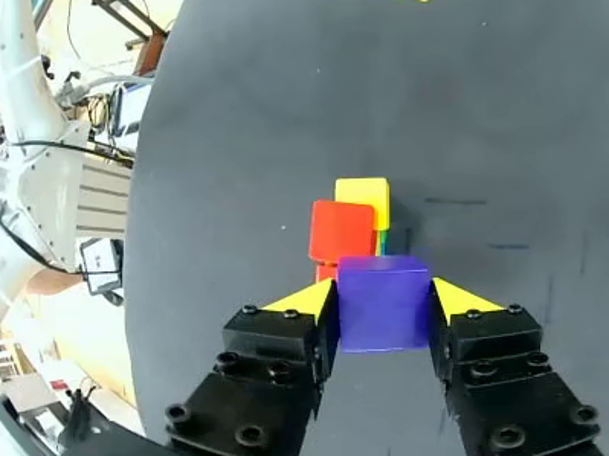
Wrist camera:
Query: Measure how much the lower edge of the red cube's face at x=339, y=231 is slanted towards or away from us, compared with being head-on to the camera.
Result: away by 1°
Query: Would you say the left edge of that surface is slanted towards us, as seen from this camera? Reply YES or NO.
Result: NO
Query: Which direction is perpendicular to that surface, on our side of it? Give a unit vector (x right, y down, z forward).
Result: x=-0.31, y=0.01, z=-0.95
